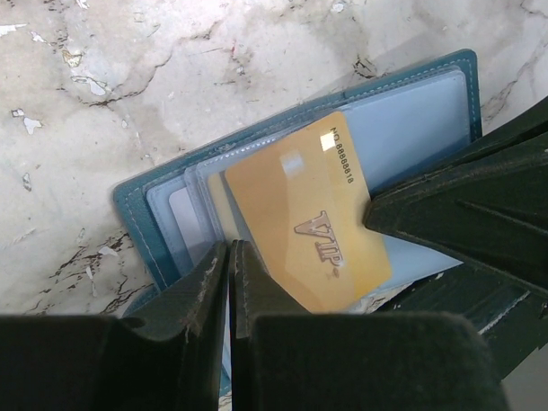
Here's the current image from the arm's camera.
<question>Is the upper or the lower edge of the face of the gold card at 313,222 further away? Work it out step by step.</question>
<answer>Normal (right, down, forward): [0.39, 0.24, -0.89]
Result: Lower</answer>
